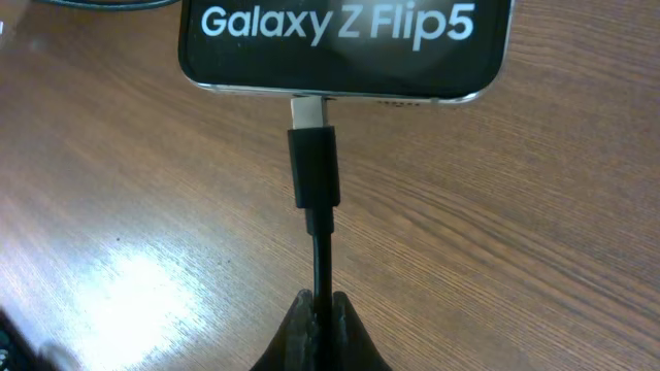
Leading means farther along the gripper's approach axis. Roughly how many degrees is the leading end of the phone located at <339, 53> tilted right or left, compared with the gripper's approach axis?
left by 74 degrees
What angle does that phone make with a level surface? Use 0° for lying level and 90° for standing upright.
7 degrees
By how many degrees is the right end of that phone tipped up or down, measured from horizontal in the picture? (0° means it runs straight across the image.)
down by 1 degree
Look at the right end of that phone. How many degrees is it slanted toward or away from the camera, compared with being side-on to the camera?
toward by 17 degrees
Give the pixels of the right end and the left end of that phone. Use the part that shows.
<504, 55> and <178, 52>
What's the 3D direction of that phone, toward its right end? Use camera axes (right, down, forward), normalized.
[0.96, 0.11, -0.24]
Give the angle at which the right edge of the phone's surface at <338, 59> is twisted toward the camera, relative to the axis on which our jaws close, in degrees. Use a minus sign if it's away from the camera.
15
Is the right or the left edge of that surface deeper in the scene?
left
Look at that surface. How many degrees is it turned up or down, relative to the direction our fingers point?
up by 21 degrees
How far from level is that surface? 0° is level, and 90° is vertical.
19 degrees
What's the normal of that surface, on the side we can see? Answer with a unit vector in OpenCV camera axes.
[-0.25, 0.06, -0.97]
